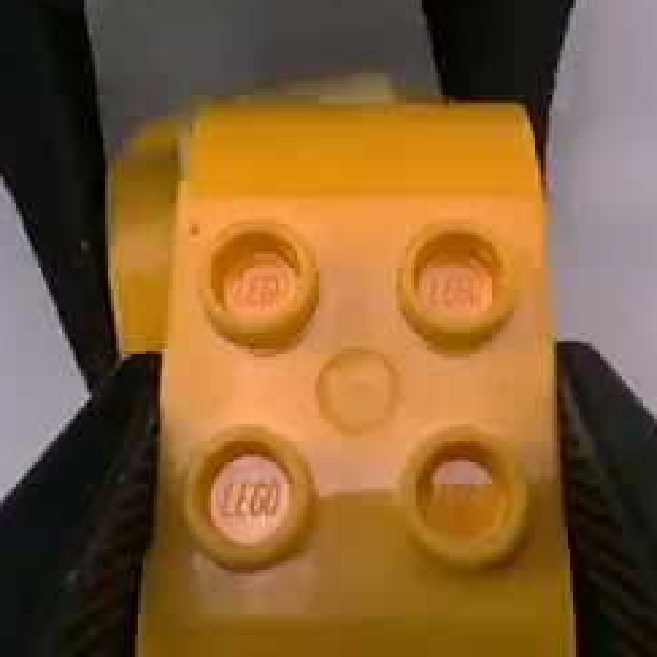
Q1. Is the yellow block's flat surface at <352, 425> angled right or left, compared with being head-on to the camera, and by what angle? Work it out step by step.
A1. Normal (right, down, forward): x=-0.04, y=-0.19, z=-0.98
Result: Left by 1 degree.

